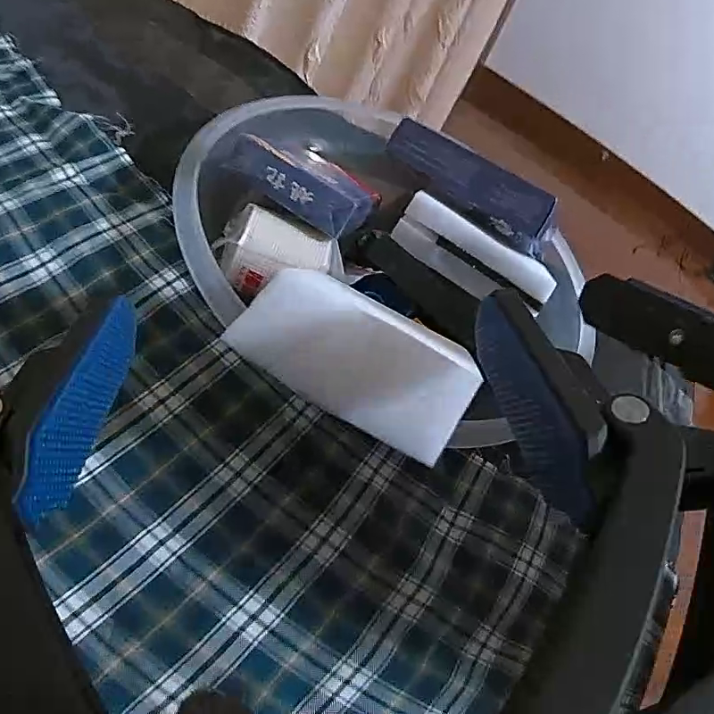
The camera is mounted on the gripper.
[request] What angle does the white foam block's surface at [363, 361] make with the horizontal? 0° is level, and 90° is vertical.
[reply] 50°.
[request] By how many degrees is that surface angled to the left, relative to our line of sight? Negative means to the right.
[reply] 4
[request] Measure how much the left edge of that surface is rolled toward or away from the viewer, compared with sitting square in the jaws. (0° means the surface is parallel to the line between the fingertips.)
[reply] Away from the viewer by 11°.
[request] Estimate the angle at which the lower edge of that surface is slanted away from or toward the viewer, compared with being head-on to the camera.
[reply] Away from the viewer by 9°.
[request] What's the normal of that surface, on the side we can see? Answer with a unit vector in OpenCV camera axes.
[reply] [-0.08, 0.15, -0.99]
